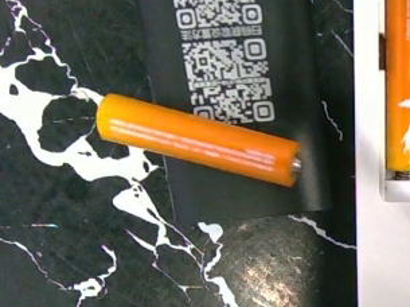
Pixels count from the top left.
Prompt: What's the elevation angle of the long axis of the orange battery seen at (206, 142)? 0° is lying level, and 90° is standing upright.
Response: 4°

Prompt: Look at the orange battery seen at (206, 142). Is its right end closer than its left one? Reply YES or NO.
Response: YES

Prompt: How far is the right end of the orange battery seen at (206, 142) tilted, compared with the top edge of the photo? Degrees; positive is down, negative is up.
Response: 15

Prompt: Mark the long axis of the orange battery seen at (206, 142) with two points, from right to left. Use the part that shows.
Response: (301, 167) and (97, 112)

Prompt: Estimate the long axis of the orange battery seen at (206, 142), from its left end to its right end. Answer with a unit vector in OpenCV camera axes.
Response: (0.91, 0.22, -0.35)

